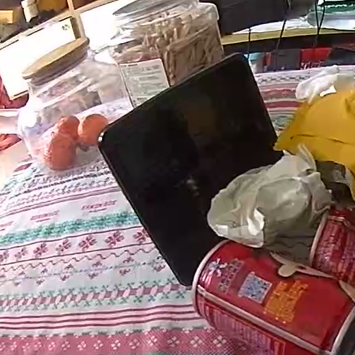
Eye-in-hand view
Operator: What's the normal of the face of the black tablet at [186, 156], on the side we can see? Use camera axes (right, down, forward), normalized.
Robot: (0.53, 0.02, -0.85)
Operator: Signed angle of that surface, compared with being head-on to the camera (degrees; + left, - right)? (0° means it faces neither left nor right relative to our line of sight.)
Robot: -33
